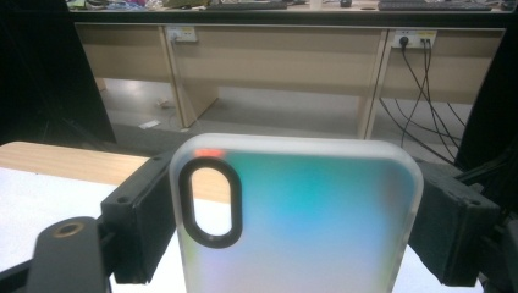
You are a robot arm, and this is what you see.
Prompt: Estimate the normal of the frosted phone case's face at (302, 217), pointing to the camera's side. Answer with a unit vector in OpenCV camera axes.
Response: [-0.05, 0.35, -0.94]

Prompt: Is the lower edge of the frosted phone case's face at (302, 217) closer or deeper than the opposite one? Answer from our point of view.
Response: Deeper.

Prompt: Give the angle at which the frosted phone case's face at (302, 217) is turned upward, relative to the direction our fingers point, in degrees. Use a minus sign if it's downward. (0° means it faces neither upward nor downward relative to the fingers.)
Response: -3

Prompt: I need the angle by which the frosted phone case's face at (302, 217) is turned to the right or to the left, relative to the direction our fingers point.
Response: 3° left.

